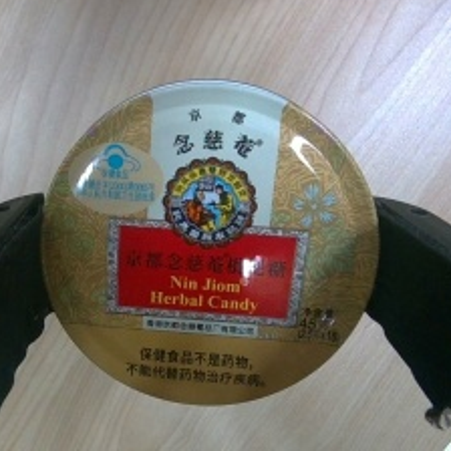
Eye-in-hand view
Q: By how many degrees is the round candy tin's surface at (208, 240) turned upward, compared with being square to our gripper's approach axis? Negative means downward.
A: 5
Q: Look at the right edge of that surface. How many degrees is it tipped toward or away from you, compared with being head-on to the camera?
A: 1° away
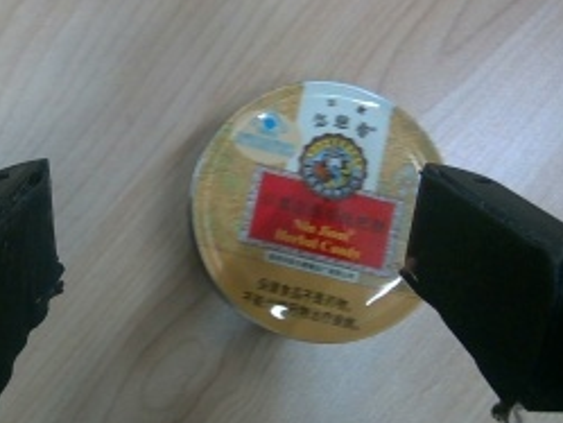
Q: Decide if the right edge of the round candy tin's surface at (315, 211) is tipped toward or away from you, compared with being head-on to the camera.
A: away
